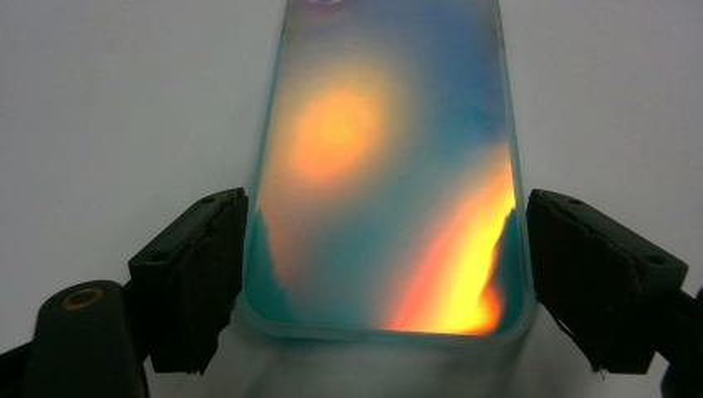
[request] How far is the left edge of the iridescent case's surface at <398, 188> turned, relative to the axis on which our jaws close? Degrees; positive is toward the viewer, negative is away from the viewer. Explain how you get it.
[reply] Normal (right, down, forward): x=-0.04, y=-0.36, z=-0.93
Line between the fingertips: x=1.00, y=0.00, z=0.00
Result: -2
